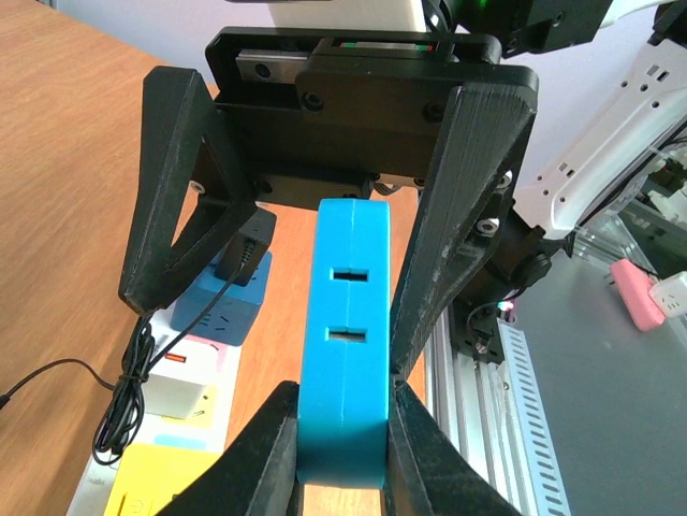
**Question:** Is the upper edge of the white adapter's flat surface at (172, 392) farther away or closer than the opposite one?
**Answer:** closer

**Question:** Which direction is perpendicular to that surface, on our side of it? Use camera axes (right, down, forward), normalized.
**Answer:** (0.04, 0.69, -0.73)

